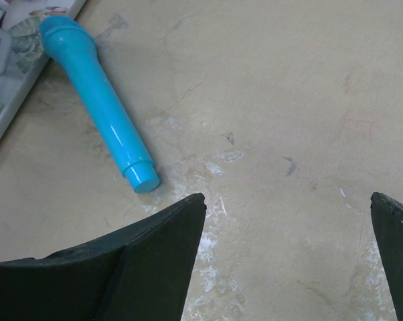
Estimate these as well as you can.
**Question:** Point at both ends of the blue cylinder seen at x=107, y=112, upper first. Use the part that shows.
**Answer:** x=54, y=16 and x=150, y=190

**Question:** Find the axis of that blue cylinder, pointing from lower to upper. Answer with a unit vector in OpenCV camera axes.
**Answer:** (-0.47, -0.78, 0.41)

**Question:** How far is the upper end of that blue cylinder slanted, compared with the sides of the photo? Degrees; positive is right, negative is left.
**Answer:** -29

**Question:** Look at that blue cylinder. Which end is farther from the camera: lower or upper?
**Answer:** the upper end

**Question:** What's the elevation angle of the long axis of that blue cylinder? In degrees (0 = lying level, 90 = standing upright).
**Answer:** 3 deg

